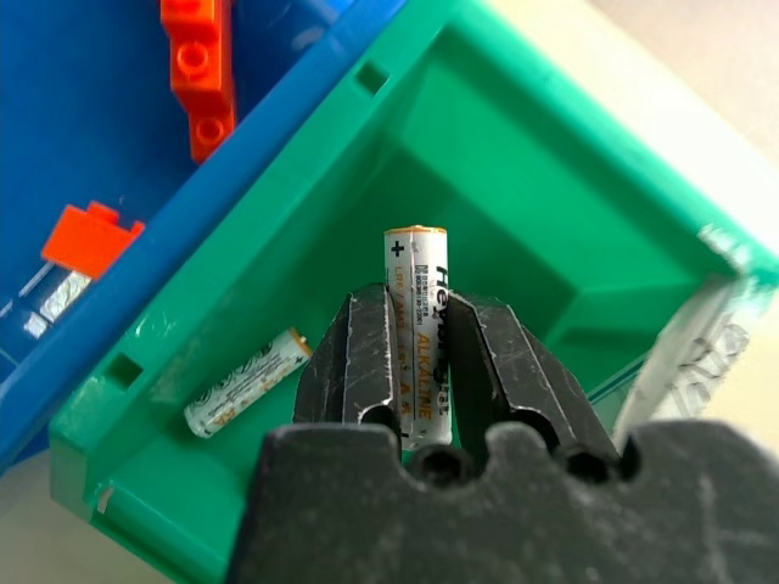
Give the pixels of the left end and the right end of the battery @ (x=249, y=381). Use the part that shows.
(x=190, y=428) and (x=304, y=338)
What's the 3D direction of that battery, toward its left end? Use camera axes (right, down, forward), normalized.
[-0.78, 0.62, -0.13]
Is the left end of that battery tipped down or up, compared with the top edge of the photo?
Down.
